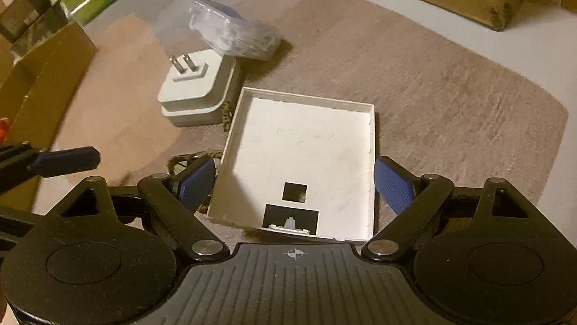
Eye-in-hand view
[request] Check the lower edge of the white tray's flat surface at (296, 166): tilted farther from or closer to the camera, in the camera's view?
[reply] closer
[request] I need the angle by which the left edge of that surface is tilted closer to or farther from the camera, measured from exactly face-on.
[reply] farther by 1 deg
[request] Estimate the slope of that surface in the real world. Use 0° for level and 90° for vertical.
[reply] 16 deg
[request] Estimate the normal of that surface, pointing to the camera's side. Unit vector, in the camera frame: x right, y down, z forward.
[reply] x=-0.03, y=-0.46, z=-0.89
